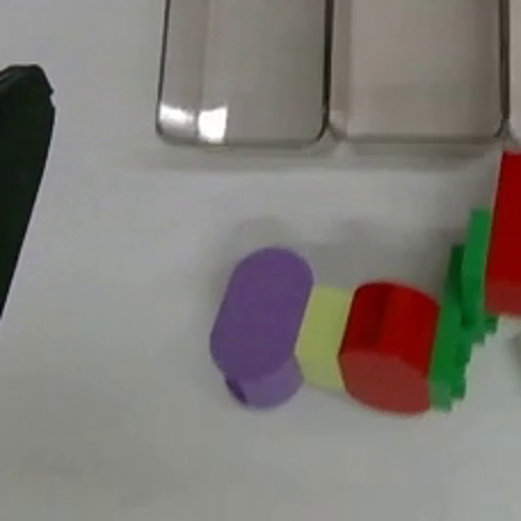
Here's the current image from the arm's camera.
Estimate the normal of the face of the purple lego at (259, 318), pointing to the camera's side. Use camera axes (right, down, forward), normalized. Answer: [-0.19, -0.46, -0.87]
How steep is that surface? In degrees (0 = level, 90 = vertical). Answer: 28°
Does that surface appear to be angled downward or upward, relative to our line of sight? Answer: up
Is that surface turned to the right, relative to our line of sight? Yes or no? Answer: no
